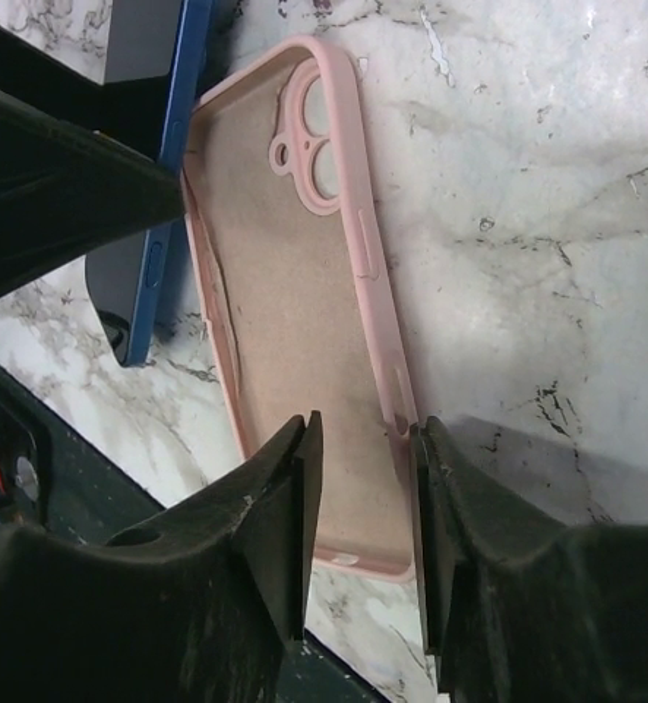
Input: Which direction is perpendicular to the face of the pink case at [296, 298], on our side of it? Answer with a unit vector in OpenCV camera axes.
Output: (-0.71, 0.20, -0.67)
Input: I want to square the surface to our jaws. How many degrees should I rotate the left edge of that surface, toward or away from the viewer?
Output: Turn it 39° toward the viewer.
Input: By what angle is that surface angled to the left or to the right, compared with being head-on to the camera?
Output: 49° to the left.
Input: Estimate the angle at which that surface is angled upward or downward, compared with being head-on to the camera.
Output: 12° downward.
